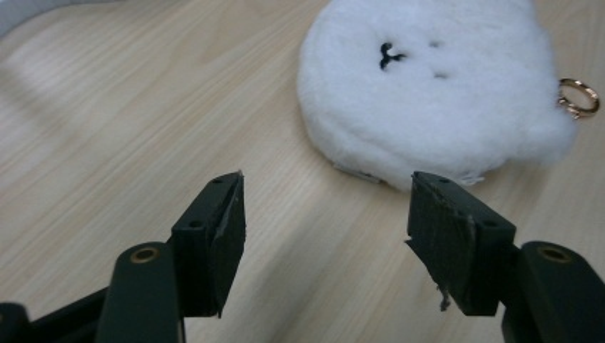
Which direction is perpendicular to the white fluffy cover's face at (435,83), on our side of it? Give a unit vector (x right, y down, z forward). x=0.00, y=-0.38, z=-0.92
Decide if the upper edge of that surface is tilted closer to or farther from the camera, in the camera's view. Farther
